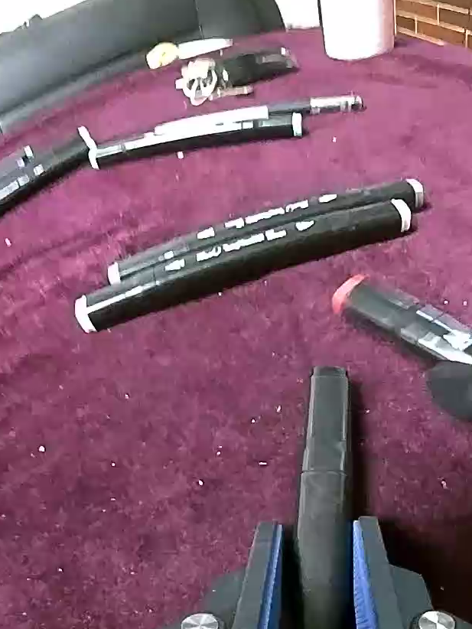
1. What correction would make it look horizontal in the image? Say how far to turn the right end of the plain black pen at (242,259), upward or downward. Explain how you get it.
Ends: right (411,213); left (77,321)
Result: turn it 18 deg downward
